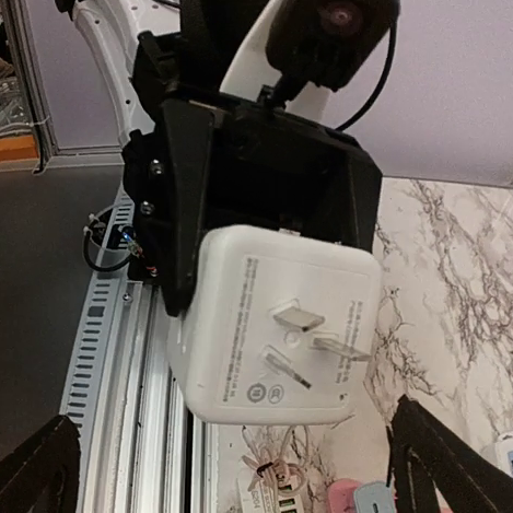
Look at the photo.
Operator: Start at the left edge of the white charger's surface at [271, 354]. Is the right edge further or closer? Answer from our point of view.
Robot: further
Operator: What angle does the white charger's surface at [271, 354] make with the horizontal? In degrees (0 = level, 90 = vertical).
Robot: 45°
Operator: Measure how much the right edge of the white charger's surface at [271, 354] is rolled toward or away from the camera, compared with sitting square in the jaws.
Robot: away by 15°
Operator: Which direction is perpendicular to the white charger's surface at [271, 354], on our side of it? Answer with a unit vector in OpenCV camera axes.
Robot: [0.34, 0.02, -0.94]
